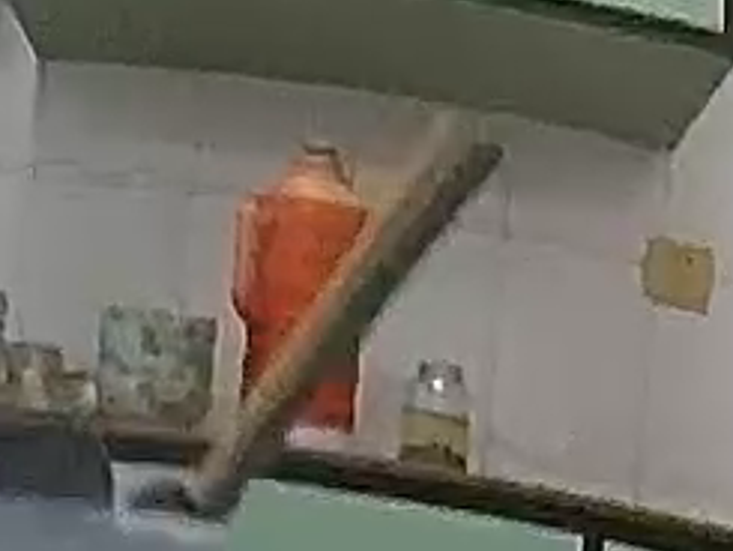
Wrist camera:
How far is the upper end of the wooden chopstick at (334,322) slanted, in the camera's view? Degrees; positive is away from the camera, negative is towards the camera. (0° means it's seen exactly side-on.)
6
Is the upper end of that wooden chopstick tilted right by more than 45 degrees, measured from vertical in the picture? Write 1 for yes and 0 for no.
0
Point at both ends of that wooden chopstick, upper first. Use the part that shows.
(482,129) and (187,522)
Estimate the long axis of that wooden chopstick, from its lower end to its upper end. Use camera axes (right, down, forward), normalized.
(0.58, -0.81, 0.13)
